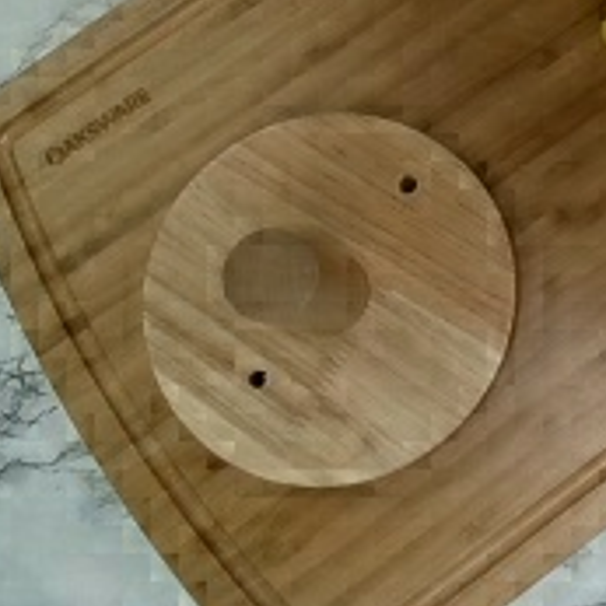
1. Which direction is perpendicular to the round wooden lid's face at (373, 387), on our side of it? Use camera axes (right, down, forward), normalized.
(-0.30, -0.10, -0.95)
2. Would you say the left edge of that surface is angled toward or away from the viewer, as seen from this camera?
away from the viewer
